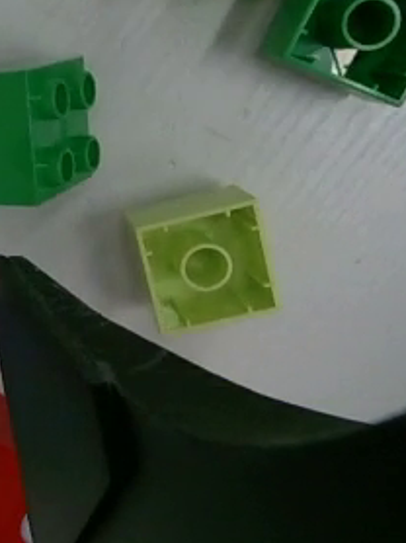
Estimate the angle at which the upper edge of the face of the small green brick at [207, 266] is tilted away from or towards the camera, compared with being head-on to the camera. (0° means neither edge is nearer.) towards by 11 degrees
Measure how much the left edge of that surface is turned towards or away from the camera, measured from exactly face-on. towards by 12 degrees
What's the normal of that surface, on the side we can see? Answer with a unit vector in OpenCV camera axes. [0.19, 0.19, -0.96]
